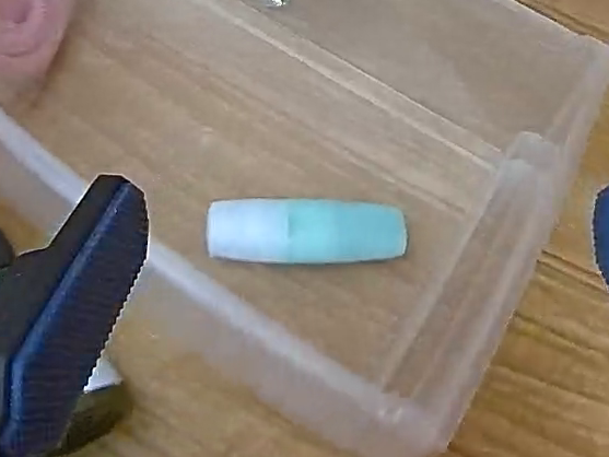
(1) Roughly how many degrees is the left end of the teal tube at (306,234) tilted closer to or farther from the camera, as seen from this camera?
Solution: 7° closer to the camera.
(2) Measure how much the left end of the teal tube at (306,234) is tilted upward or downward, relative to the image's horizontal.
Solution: 0°.
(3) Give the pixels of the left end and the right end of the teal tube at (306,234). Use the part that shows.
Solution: (204,232) and (408,232)
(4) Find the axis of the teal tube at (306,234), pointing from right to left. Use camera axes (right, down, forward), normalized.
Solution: x=-0.99, y=0.00, z=-0.12
